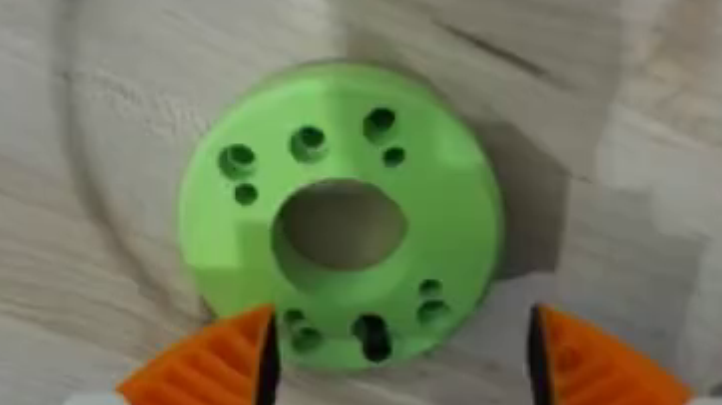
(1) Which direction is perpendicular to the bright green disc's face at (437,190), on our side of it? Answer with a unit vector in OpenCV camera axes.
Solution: (-0.03, 0.40, -0.92)
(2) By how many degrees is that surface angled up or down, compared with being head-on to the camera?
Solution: 23 degrees down
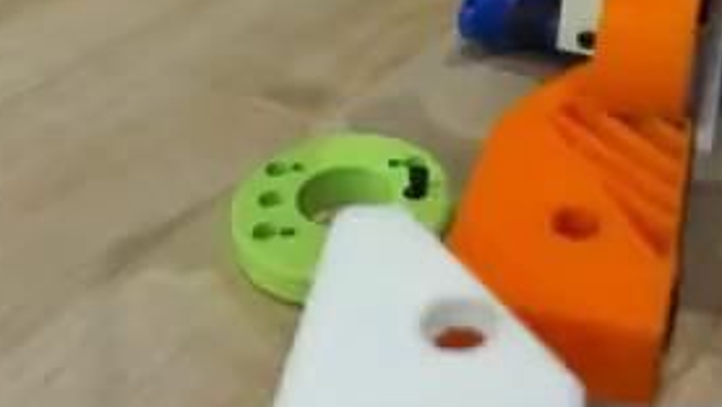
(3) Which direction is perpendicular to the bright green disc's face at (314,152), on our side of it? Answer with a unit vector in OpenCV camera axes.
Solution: (-0.07, -0.74, -0.66)
